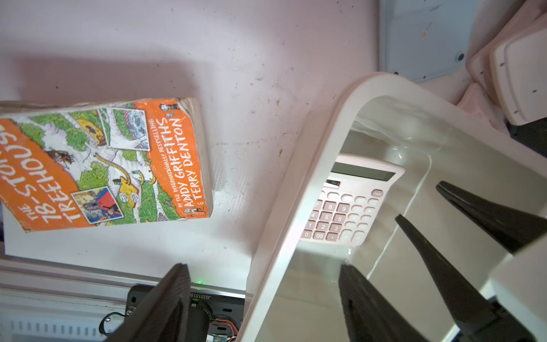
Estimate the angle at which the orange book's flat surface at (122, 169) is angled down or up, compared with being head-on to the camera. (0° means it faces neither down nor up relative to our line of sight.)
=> 29° down
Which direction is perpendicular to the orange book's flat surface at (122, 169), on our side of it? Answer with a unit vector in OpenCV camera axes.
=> x=0.15, y=0.44, z=-0.89
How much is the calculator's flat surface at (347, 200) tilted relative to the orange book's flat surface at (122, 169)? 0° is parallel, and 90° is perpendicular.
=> 6°
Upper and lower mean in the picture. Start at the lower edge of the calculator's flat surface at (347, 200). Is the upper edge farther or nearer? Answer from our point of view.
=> nearer
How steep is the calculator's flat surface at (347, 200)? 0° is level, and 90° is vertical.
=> 9°
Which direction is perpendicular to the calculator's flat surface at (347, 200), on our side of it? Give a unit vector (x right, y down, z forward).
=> x=0.04, y=0.45, z=-0.89
